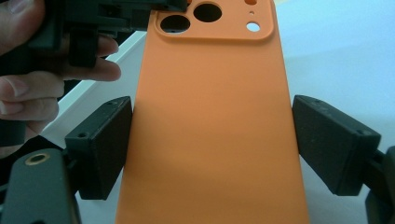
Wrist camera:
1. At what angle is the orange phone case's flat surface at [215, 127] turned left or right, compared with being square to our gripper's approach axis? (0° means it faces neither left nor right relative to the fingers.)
2 deg left.
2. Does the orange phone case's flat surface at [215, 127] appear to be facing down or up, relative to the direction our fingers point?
Up.
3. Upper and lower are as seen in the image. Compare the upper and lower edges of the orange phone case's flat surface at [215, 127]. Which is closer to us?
Lower.
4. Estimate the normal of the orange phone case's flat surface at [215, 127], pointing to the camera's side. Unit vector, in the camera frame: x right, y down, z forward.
x=-0.02, y=-0.35, z=-0.94
